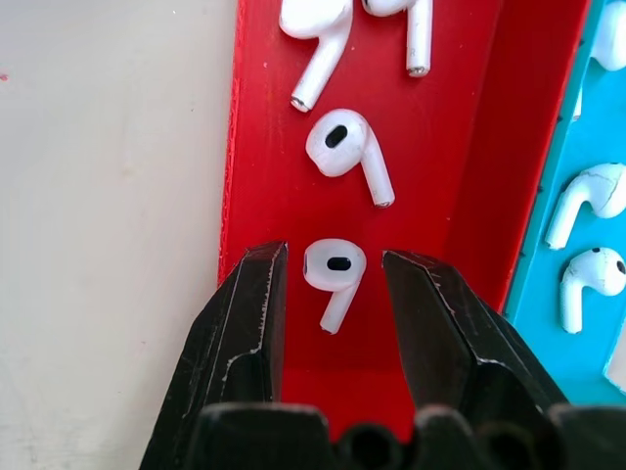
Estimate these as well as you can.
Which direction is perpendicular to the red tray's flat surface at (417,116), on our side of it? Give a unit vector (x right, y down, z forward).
[0.14, 0.26, -0.95]
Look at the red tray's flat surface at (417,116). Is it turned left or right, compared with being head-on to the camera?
Right.
